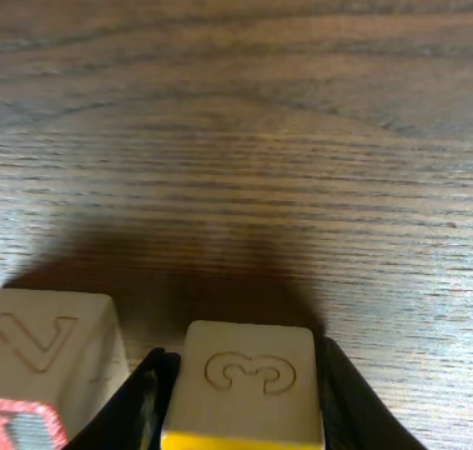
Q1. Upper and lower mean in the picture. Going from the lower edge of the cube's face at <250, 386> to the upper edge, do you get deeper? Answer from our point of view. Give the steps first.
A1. Normal (right, down, forward): x=-0.01, y=-0.82, z=-0.57
Result: yep

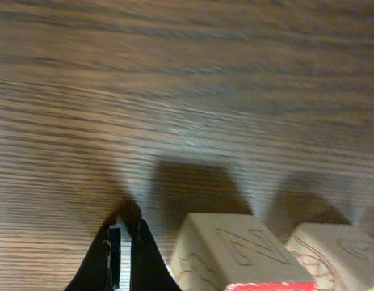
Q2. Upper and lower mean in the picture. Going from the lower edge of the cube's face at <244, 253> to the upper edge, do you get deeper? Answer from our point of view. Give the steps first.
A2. Normal (right, down, forward): x=0.20, y=-0.92, z=-0.34
Result: yep

